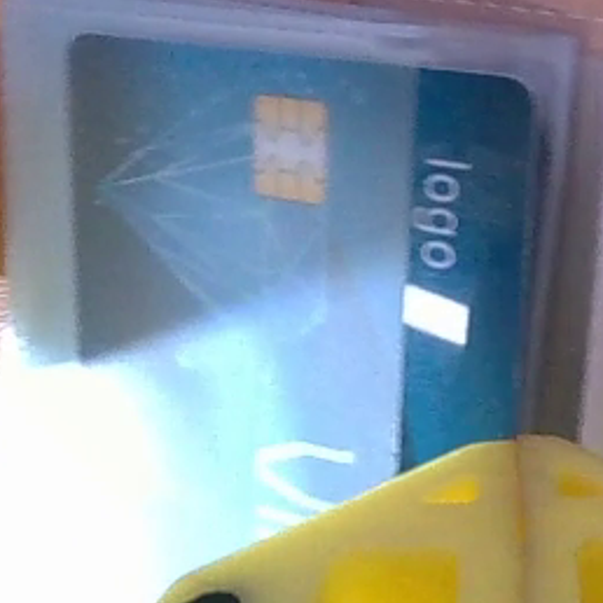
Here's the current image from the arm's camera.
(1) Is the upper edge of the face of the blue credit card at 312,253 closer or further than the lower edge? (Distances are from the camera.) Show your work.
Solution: Normal (right, down, forward): (-0.48, 0.35, -0.81)
Result: closer
